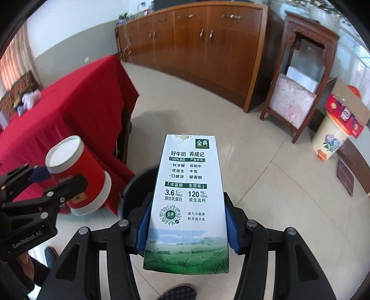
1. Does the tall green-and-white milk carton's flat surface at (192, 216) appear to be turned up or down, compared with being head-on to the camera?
Up.
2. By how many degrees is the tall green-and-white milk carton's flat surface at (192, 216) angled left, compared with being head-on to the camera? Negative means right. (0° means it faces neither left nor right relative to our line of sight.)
-3
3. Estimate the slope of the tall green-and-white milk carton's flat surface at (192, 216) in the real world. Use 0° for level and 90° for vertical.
4 degrees.
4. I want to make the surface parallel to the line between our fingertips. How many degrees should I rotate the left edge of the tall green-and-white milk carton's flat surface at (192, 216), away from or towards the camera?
0 degrees.
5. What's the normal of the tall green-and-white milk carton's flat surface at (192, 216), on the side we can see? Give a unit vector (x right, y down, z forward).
x=0.00, y=-0.69, z=-0.73
